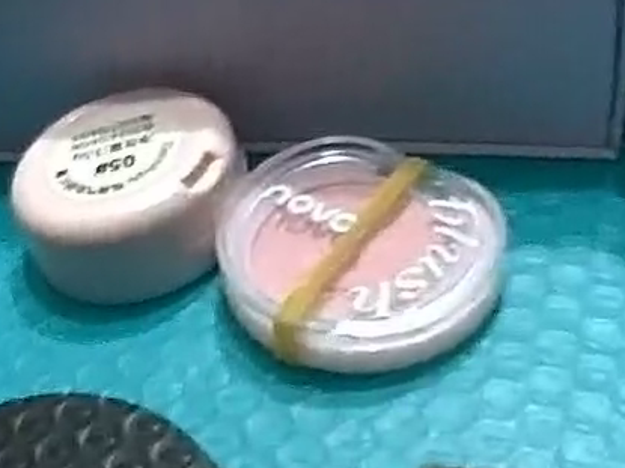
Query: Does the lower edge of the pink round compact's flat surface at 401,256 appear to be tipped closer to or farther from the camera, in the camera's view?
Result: closer
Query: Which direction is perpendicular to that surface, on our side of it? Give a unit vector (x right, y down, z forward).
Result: x=-0.13, y=-0.70, z=-0.70
